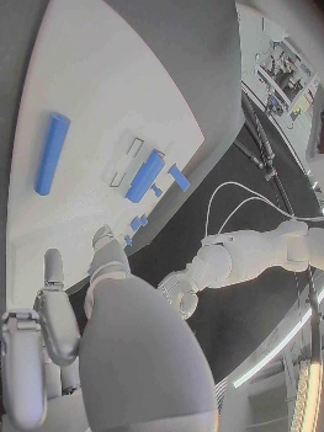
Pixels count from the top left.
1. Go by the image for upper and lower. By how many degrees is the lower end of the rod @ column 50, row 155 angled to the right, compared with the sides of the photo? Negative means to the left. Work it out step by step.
Ends: lower column 40, row 195; upper column 62, row 114
Result: -15
